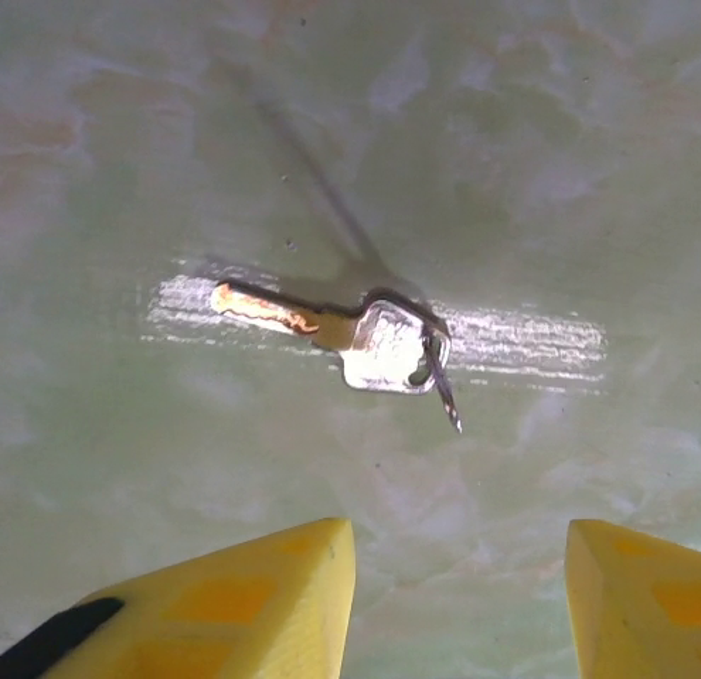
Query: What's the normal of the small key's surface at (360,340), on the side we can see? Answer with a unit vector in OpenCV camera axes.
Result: x=-0.04, y=0.45, z=-0.89
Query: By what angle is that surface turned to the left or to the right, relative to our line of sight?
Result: left by 1°
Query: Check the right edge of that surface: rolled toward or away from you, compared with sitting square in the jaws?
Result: away
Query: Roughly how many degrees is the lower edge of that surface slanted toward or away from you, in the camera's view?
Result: away by 27°
